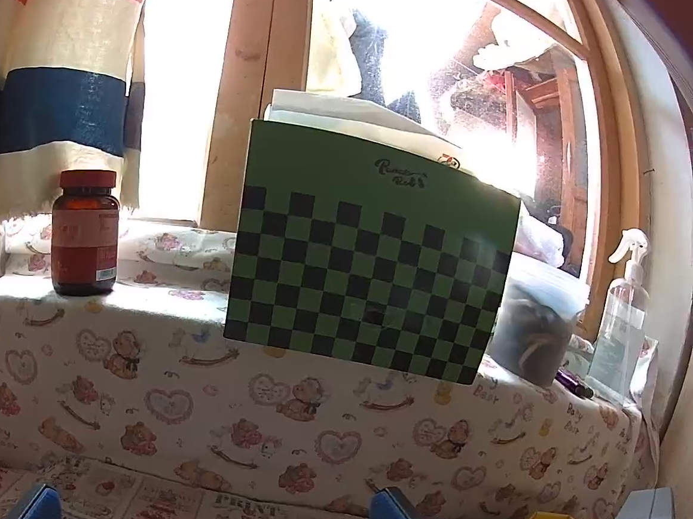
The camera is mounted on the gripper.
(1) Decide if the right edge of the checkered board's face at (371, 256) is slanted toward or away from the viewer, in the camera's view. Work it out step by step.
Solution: Normal (right, down, forward): (0.18, 0.13, -0.97)
Result: Away
